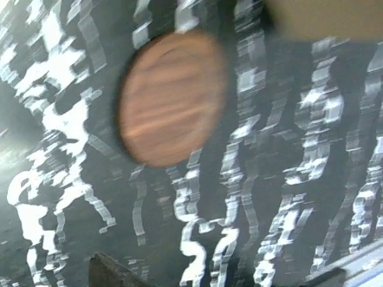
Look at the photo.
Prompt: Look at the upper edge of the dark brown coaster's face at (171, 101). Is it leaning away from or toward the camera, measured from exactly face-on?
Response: toward

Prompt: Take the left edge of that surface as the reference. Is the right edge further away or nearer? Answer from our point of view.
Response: further away

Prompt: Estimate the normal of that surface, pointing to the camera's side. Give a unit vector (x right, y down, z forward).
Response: (0.74, 0.21, -0.64)

